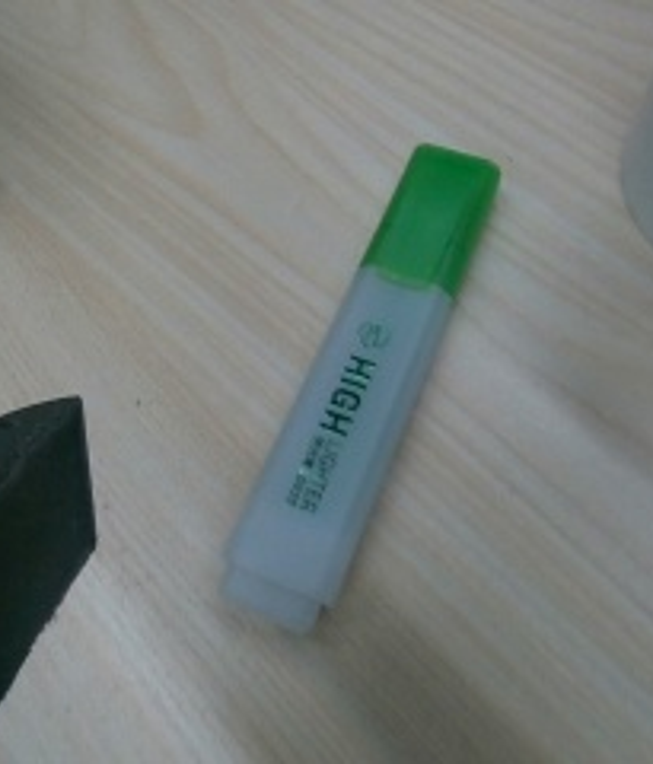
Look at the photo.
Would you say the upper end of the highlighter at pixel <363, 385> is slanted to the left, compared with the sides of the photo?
no
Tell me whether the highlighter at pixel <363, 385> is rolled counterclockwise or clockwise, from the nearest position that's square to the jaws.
clockwise
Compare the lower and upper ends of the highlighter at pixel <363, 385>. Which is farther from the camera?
the upper end
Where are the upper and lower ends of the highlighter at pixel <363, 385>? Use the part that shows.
<463, 151> and <264, 617>
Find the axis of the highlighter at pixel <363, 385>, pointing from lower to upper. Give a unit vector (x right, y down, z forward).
(0.39, -0.87, 0.32)
